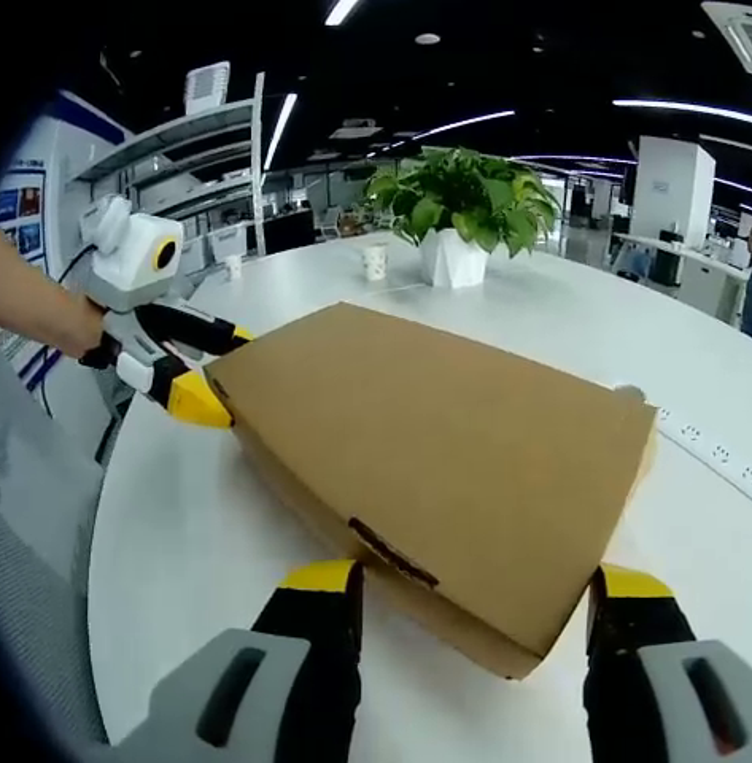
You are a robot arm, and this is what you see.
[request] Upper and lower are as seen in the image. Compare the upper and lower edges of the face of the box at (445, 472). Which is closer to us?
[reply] lower
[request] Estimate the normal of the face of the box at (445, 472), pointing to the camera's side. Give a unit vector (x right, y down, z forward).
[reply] x=-0.13, y=-0.84, z=-0.52
